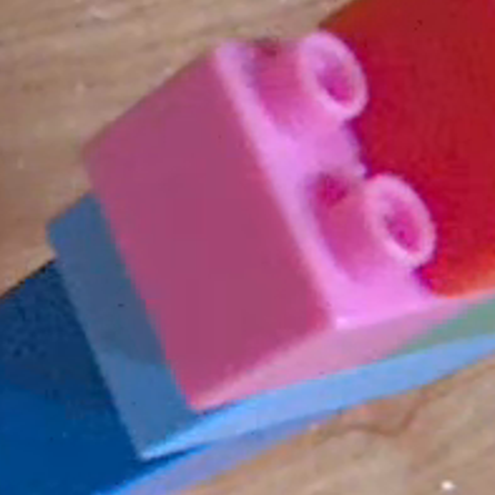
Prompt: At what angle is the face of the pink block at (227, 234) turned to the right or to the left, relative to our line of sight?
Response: 34° left

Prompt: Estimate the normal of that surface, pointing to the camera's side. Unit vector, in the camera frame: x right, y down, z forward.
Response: (-0.54, 0.19, -0.82)

